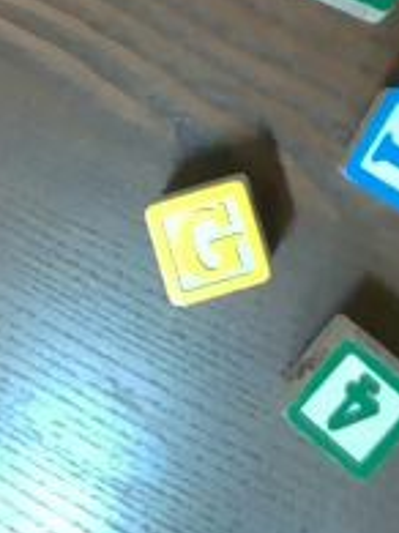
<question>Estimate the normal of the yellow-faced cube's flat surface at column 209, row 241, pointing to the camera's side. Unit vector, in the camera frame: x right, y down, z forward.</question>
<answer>[-0.09, 0.16, -0.98]</answer>
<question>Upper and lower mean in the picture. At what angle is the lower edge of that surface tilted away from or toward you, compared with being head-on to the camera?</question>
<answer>8° away from me</answer>
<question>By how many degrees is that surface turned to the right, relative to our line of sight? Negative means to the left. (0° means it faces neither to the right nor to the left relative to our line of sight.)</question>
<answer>-5</answer>
